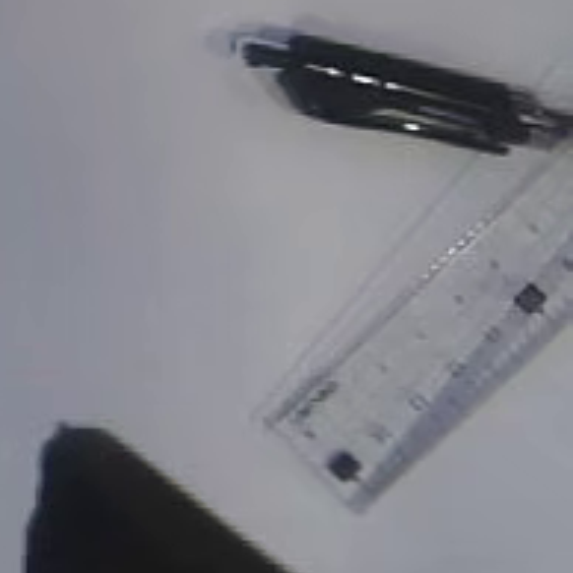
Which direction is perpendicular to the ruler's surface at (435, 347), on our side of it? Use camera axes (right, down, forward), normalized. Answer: (0.39, 0.15, -0.91)
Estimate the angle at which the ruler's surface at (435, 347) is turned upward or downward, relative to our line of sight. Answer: 12 deg downward
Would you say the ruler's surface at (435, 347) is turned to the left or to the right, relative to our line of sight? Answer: To the right
